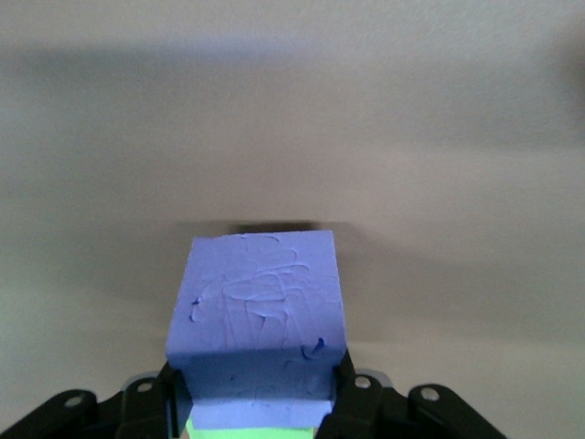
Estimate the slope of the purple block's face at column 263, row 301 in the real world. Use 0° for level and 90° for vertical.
79 deg
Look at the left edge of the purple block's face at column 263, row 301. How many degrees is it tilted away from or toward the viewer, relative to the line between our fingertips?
Away by 2 deg
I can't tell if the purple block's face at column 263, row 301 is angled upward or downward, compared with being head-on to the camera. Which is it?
Up
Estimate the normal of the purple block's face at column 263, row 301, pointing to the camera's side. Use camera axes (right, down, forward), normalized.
[-0.04, -0.76, -0.65]
